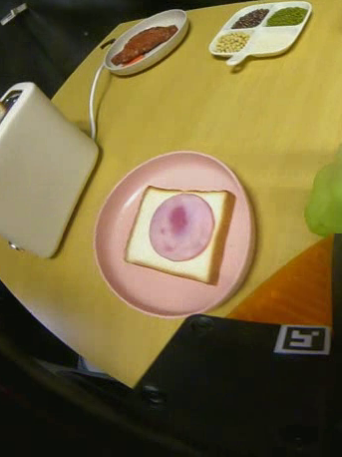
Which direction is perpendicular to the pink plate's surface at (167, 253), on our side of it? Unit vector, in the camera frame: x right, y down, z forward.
(-0.60, -0.24, -0.77)
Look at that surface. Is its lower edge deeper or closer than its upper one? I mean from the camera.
Closer
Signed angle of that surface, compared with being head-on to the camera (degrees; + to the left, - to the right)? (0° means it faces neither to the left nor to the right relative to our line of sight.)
39
